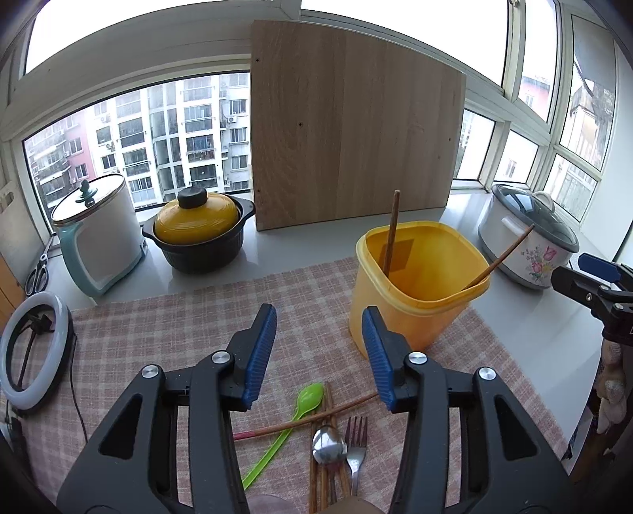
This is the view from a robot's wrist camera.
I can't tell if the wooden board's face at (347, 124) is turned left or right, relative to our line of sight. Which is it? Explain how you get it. Normal (right, down, forward): [0.37, 0.53, -0.76]
Result: right
